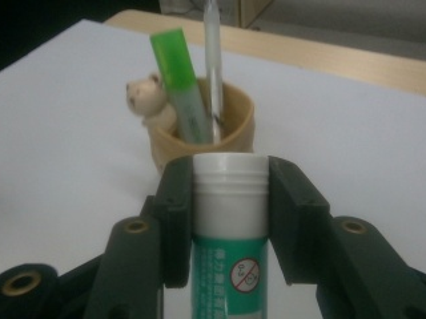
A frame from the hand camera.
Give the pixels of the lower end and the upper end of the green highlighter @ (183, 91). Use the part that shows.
(200, 146) and (164, 31)
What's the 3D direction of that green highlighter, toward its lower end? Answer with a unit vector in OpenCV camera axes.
[0.28, 0.93, 0.23]
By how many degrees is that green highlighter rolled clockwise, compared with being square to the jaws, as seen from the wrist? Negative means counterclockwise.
-17
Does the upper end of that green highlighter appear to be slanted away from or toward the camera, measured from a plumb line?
Away
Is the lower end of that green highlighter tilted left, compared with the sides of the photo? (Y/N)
N
